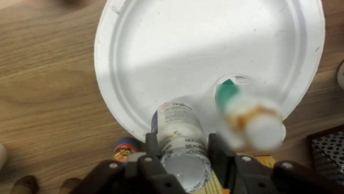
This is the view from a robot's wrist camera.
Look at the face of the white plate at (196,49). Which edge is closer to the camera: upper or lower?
The upper edge
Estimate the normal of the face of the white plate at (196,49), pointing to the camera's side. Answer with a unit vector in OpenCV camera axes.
(0.07, 0.36, -0.93)
